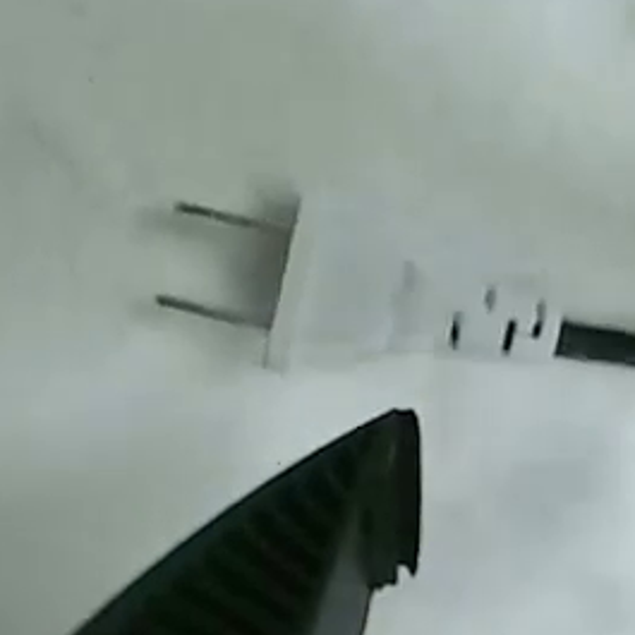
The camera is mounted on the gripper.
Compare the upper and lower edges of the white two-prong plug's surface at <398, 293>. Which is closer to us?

Upper

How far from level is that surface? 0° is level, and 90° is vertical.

0°

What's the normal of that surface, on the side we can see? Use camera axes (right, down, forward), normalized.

(-0.14, 0.18, -0.97)

